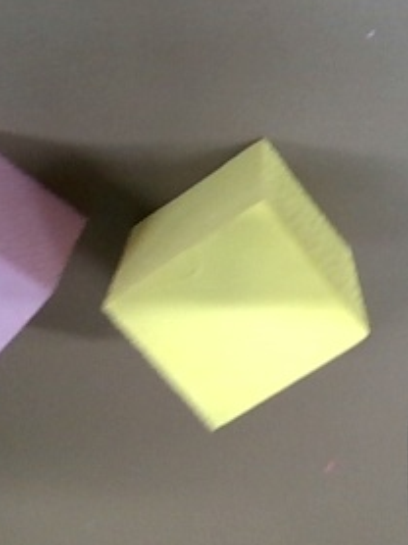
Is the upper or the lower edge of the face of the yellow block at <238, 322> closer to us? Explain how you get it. Normal (right, down, forward): (-0.09, 0.48, -0.87)
Result: Upper.
